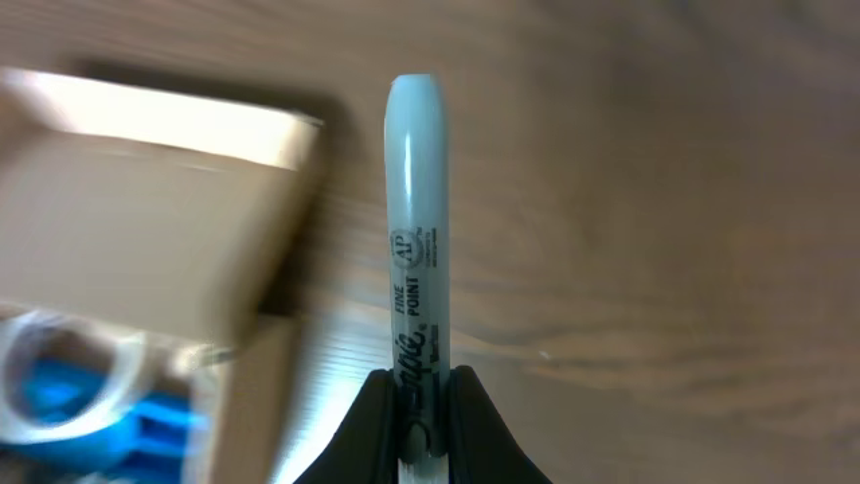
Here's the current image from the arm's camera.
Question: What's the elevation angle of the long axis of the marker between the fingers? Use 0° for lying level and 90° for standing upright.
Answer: 8°

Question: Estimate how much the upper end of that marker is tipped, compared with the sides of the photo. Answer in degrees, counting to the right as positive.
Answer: -1

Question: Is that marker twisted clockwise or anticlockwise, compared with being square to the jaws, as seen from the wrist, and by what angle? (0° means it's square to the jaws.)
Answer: Anticlockwise by 1°

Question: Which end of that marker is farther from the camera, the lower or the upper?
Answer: Lower

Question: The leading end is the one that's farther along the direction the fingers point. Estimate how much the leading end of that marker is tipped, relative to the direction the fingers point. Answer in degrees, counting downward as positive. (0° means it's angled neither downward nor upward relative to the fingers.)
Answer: -75

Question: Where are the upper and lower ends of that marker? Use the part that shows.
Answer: [416, 74] and [422, 465]

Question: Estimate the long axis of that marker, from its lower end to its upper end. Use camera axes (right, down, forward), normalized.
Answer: (-0.01, -0.98, -0.17)

